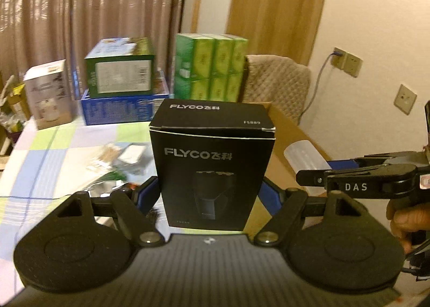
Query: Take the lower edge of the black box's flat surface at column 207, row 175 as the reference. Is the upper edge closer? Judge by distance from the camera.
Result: Yes
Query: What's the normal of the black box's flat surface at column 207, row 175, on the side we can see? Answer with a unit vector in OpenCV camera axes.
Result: (-0.04, 0.61, -0.79)
